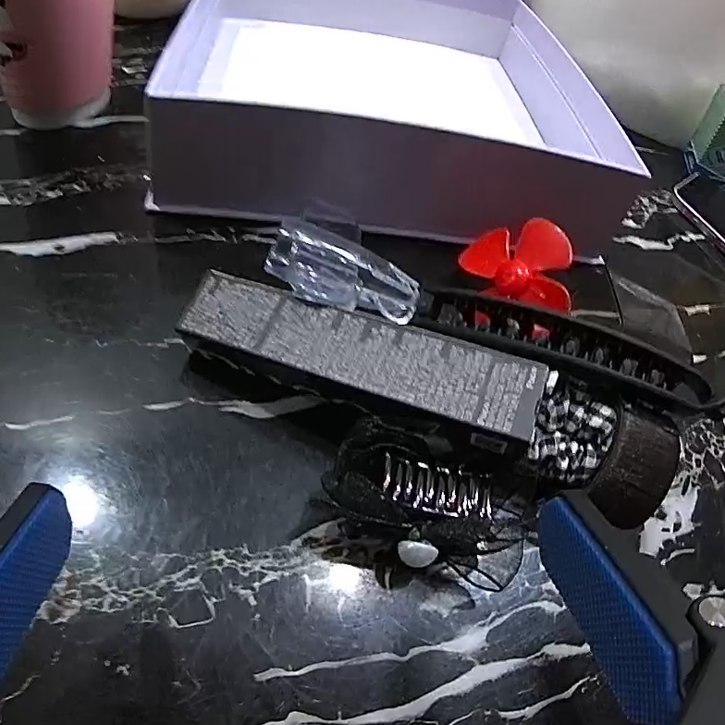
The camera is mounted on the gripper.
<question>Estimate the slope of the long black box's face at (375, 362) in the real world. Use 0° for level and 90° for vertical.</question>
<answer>18°</answer>
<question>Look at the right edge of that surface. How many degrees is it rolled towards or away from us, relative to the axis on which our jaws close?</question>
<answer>11° towards</answer>
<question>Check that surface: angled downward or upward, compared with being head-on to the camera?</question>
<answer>up</answer>
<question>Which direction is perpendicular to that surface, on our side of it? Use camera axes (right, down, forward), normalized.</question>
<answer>(-0.08, -0.45, -0.89)</answer>
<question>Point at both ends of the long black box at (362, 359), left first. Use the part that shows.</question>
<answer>(182, 306) and (541, 412)</answer>
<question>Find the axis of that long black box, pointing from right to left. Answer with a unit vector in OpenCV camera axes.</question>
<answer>(-0.93, -0.28, 0.22)</answer>
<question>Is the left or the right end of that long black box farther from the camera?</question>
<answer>left</answer>
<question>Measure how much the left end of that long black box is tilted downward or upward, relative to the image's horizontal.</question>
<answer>16° up</answer>
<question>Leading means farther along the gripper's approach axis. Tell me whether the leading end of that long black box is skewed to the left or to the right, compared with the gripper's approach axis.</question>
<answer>left</answer>
